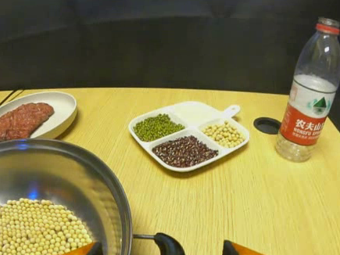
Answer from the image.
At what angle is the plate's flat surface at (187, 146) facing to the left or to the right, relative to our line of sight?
To the left by 1 degree
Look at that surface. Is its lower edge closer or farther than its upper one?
Closer
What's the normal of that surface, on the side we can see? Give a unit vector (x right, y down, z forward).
[-0.05, -0.82, -0.57]
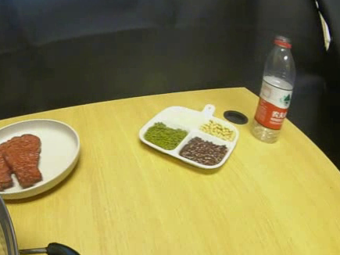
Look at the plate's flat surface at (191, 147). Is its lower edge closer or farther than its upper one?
Closer
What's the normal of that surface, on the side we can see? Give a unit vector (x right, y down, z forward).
[0.05, -0.82, -0.57]
